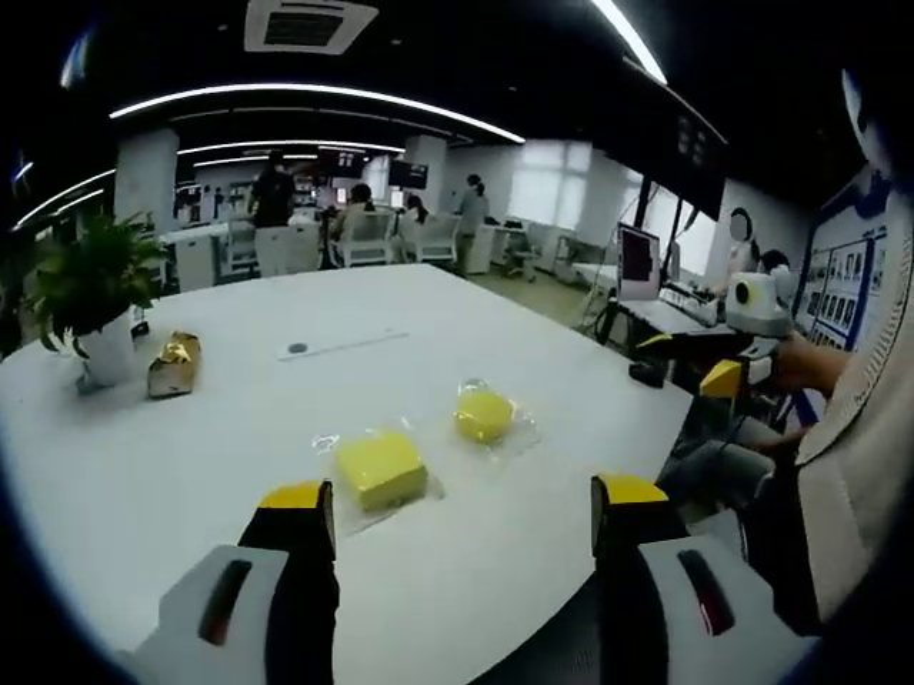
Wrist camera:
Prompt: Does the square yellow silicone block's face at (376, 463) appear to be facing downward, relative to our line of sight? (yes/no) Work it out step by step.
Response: Normal (right, down, forward): [0.12, -0.89, -0.44]
Result: No.

